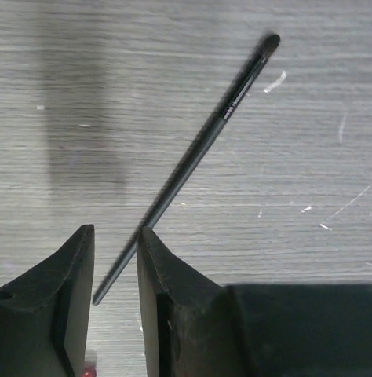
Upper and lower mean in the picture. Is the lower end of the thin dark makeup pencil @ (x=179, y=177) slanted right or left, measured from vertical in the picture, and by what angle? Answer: Left by 34°
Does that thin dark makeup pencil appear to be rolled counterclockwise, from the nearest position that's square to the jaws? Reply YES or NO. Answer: NO
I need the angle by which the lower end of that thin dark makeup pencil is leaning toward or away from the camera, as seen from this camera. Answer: Away by 17°
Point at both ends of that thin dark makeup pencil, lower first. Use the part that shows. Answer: (x=92, y=303) and (x=276, y=34)
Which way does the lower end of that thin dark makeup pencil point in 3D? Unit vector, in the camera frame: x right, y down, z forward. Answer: (-0.55, 0.80, 0.25)
